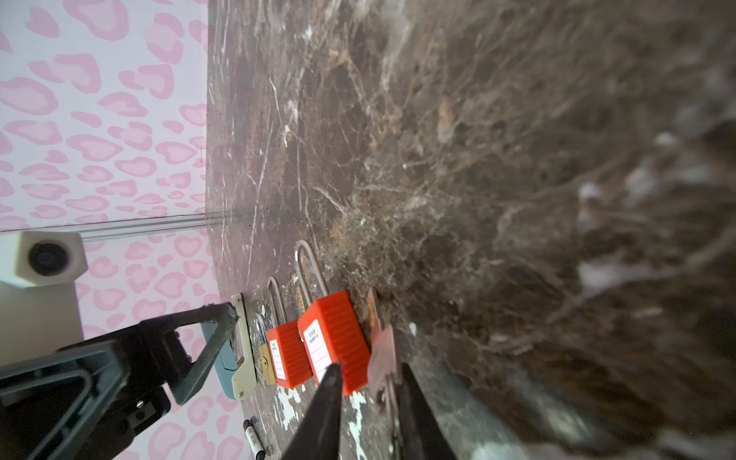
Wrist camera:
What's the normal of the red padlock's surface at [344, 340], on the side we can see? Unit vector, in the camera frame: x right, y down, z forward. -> [0.40, -0.53, -0.74]
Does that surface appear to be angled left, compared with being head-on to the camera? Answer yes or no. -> no
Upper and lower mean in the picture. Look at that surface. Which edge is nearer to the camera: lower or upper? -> lower
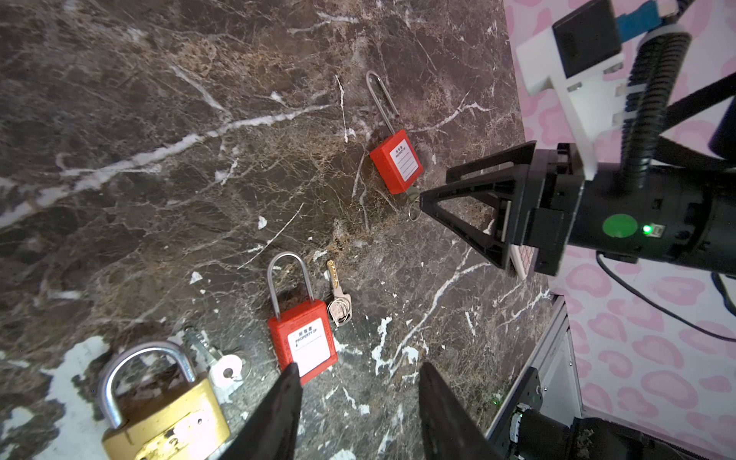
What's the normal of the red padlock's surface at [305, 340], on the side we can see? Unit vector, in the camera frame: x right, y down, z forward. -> [0.64, -0.04, -0.77]
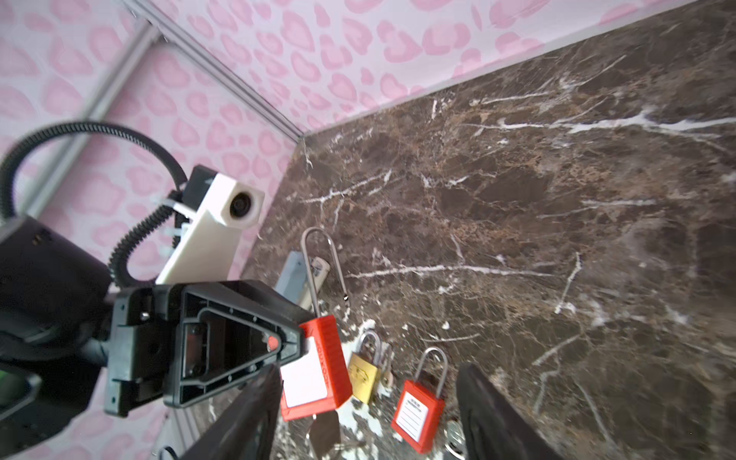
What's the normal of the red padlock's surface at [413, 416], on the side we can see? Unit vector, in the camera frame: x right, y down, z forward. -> [-0.63, -0.40, -0.66]
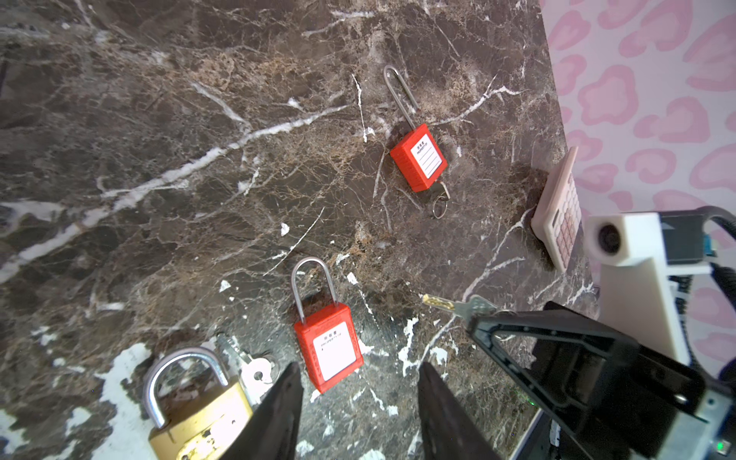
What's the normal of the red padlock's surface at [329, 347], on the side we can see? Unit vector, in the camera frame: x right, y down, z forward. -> [0.54, -0.04, -0.84]
